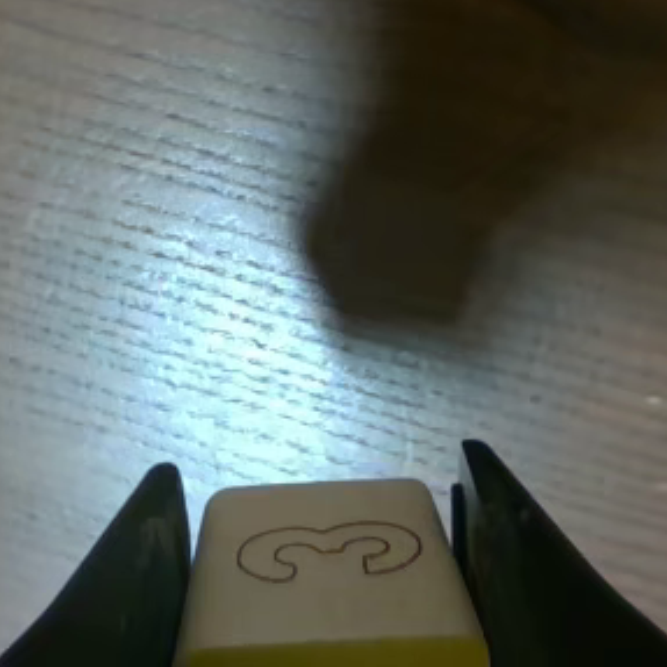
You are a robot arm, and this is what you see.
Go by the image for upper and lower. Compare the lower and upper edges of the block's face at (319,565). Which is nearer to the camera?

lower

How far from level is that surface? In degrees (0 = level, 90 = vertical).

89 degrees

